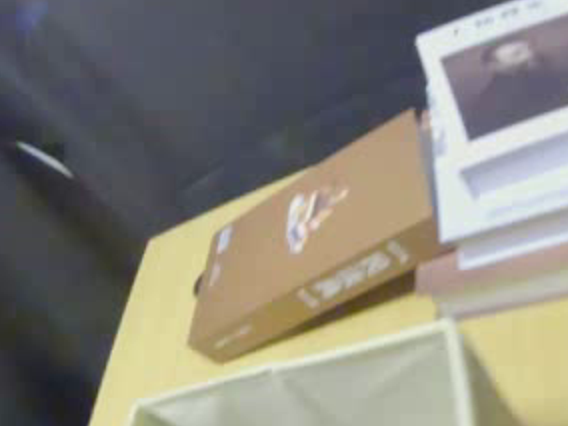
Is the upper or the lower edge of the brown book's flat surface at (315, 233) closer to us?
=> Lower
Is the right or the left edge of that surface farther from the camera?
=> Left
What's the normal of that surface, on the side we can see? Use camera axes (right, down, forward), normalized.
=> (-0.70, -0.59, -0.40)
